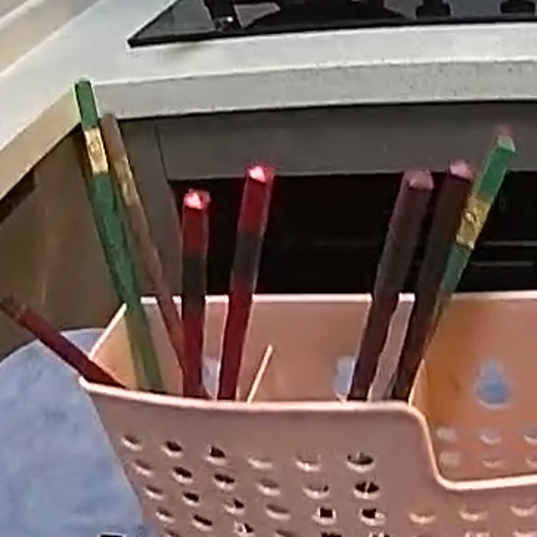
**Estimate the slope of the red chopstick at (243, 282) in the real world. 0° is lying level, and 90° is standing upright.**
68°

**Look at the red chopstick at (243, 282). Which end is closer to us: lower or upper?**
upper

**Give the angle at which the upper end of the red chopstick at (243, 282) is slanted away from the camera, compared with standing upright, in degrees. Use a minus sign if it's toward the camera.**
-14

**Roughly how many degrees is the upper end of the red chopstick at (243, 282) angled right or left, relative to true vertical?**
17° right

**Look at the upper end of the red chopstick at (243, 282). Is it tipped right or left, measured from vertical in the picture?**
right

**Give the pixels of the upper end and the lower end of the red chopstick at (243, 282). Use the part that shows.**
(262, 165) and (225, 399)

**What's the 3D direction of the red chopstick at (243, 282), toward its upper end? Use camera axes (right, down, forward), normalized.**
x=0.13, y=-0.74, z=-0.66

